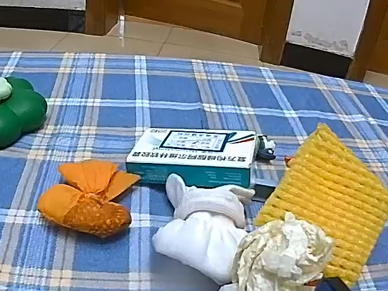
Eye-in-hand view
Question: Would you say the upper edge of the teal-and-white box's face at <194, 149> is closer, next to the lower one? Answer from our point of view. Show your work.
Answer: Normal (right, down, forward): x=-0.09, y=-0.86, z=-0.51
Result: No.

